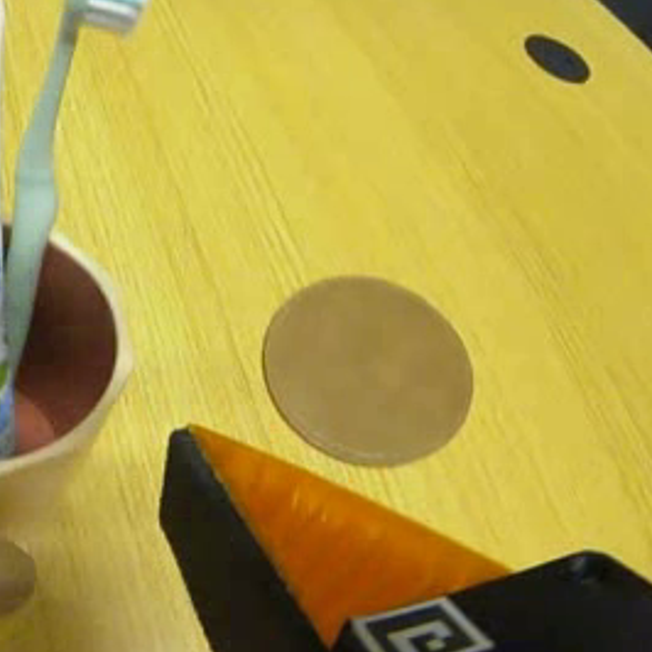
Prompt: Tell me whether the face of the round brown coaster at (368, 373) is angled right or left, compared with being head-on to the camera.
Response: Right.

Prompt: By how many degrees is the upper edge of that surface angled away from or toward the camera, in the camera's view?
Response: Away by 29°.

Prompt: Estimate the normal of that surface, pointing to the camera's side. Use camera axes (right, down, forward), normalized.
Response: x=0.37, y=-0.49, z=-0.79

